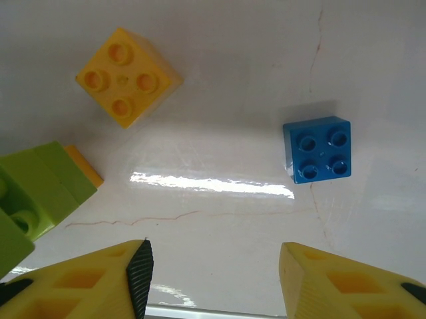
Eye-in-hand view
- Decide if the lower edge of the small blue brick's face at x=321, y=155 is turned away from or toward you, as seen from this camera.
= away
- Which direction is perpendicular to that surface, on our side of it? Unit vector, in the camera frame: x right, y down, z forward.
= x=-0.10, y=0.25, z=-0.96
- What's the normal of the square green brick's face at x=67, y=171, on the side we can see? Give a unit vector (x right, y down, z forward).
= x=0.85, y=-0.49, z=-0.21
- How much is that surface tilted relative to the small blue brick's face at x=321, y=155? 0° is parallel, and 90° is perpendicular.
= 90°
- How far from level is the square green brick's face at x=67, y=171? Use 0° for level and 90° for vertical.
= 89°
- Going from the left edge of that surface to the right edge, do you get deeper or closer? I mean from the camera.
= deeper
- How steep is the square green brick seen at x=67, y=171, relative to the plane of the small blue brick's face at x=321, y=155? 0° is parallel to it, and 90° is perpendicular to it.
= 7°
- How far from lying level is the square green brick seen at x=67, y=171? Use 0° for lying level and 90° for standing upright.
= 2°
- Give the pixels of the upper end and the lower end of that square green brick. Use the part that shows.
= x=42, y=142 and x=89, y=197
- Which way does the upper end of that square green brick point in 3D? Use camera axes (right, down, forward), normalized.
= x=-0.53, y=-0.80, z=-0.27
